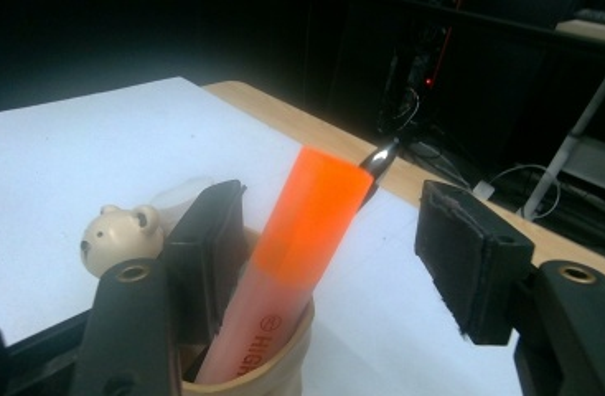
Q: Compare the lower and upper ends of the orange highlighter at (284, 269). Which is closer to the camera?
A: upper
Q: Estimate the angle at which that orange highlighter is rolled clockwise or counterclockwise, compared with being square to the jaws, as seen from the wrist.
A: 25 degrees clockwise
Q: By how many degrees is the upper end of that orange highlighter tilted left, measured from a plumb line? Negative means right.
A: -21
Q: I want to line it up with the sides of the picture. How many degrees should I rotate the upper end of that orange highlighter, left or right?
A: turn it 27 degrees left
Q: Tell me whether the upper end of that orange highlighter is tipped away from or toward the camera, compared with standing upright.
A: away
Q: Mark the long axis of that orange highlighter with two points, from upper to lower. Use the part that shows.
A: (340, 158) and (220, 395)
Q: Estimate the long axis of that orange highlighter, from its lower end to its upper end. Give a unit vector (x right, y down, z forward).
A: x=0.43, y=-0.87, z=-0.26
